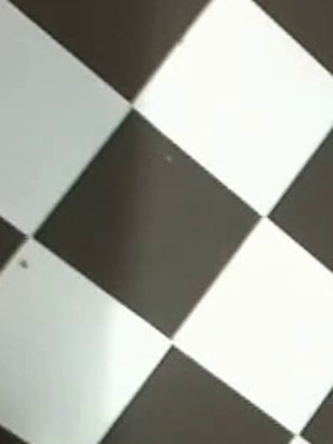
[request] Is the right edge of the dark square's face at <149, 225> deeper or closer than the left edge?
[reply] Deeper
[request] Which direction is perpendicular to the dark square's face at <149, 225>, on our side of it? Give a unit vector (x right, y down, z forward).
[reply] (0.20, -0.06, -0.98)
